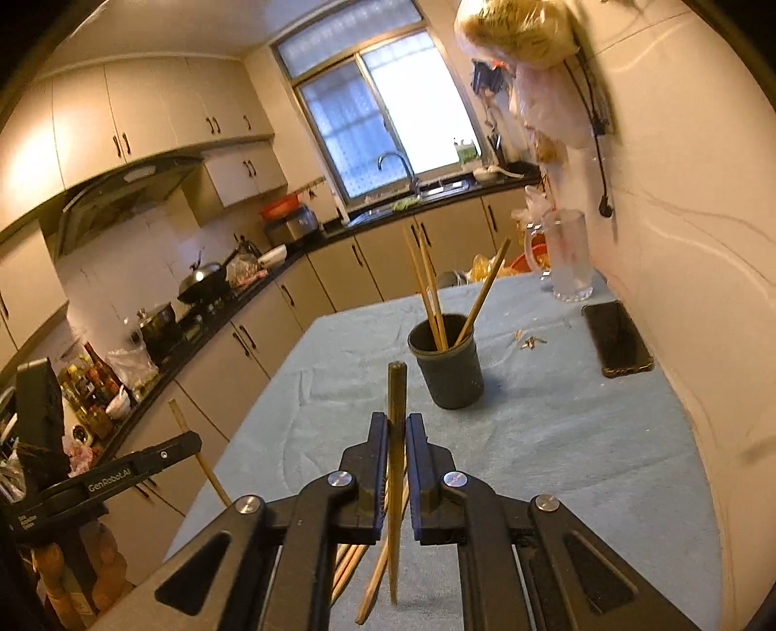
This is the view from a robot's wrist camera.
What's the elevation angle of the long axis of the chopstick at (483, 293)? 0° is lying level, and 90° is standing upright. 55°.
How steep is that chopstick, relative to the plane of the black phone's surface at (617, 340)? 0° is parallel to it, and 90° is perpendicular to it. 52°.
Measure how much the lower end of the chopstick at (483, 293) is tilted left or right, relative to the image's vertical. Left by 25°.
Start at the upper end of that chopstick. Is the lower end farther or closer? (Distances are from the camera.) Farther.
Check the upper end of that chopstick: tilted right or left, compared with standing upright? Right.
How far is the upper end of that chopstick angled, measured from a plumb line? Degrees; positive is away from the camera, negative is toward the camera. -3
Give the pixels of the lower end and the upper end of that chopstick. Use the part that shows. (456, 348) and (508, 238)
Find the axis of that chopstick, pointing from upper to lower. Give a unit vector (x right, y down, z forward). (-0.23, 0.79, 0.56)
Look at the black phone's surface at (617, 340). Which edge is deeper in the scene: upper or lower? The upper edge.
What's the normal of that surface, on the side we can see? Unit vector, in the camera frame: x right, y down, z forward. (-0.40, -0.81, -0.43)
